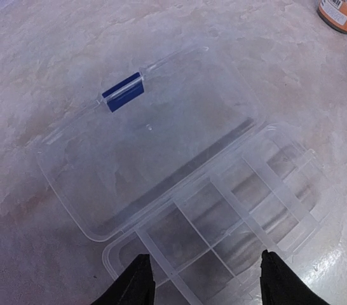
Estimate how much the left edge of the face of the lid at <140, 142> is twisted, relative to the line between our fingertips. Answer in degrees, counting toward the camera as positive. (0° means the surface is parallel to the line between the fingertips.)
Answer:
4
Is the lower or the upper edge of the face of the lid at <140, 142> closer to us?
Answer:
The lower edge
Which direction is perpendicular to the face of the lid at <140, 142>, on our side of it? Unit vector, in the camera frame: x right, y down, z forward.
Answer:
x=-0.07, y=-0.31, z=-0.95
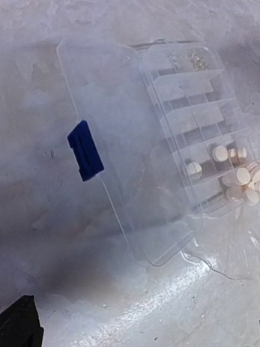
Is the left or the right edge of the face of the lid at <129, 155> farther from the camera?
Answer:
The right edge
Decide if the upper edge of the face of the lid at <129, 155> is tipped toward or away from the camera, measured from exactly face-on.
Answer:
Away from the camera
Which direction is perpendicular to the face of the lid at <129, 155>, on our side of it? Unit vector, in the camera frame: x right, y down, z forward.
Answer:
x=0.33, y=-0.17, z=-0.93
